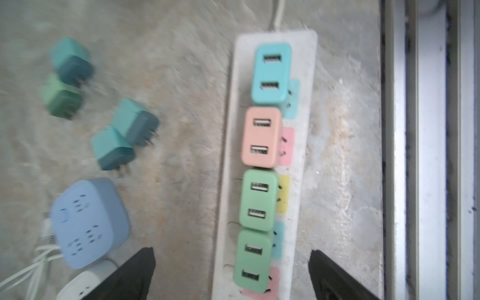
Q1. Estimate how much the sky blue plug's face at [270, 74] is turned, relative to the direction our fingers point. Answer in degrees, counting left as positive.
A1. 16

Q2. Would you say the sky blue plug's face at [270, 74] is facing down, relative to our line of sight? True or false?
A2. False.

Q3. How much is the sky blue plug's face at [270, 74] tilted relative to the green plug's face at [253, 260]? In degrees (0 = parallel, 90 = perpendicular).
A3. 2 deg.

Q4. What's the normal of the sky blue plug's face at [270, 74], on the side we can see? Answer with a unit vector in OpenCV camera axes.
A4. [-0.18, -0.10, -0.98]

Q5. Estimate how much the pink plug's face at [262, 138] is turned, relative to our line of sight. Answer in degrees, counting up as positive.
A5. 8

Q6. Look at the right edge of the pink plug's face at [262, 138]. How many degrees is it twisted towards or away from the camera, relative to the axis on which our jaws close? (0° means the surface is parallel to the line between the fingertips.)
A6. Towards the camera by 17 deg.

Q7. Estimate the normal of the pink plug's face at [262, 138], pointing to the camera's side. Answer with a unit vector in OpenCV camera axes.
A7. [-0.23, -0.07, -0.97]

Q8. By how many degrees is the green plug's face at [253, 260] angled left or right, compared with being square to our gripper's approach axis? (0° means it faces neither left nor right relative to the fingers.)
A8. Left by 15 deg.

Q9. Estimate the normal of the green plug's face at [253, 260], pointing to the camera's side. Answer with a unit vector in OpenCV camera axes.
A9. [-0.17, -0.06, -0.98]

